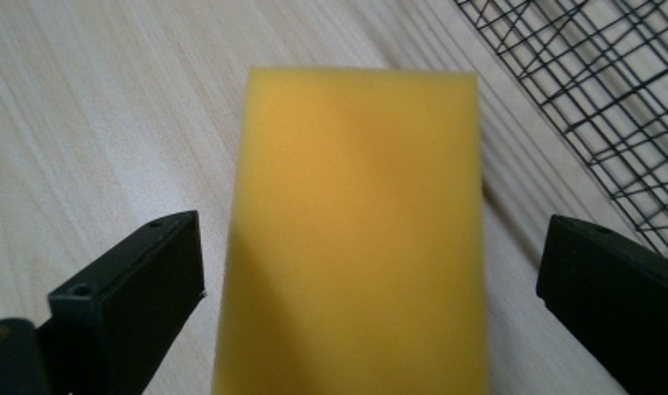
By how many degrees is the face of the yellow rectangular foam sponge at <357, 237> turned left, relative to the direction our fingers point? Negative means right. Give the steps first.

Normal (right, down, forward): (-0.03, -0.21, -0.98)
Fingers: (-0.01, -0.31, 0.95)
Result: 2

